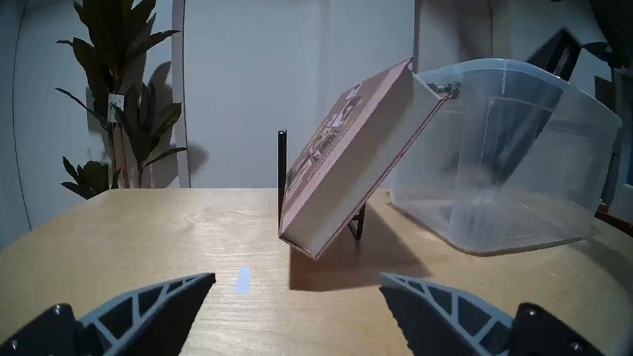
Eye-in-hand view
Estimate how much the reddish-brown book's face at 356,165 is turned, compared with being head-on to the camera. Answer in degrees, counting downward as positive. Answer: 10
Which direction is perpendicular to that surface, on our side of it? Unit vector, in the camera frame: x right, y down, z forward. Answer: (0.05, 0.21, -0.98)
